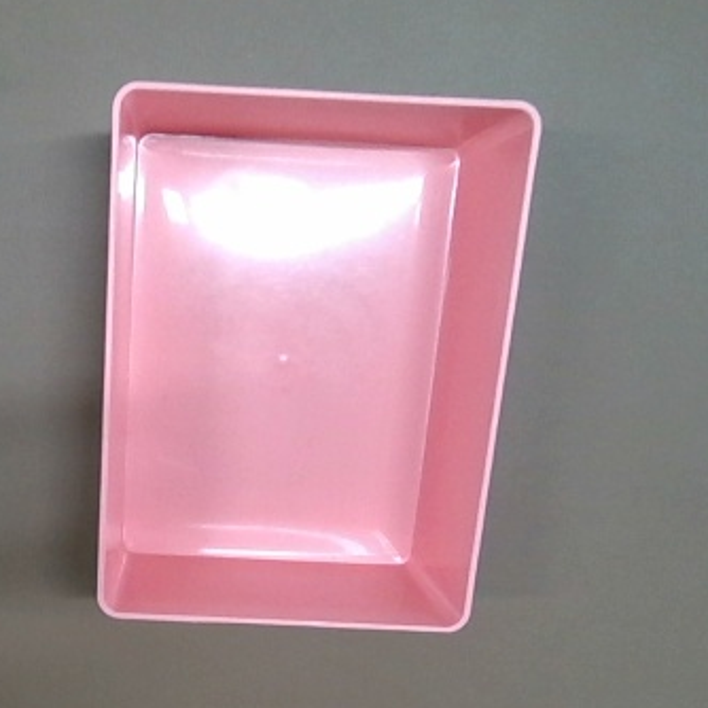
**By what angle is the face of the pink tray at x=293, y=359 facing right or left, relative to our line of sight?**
8 degrees right.

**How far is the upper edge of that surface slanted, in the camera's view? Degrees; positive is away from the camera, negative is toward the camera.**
-7

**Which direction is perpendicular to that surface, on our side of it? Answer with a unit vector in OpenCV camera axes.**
x=0.20, y=0.11, z=-0.97

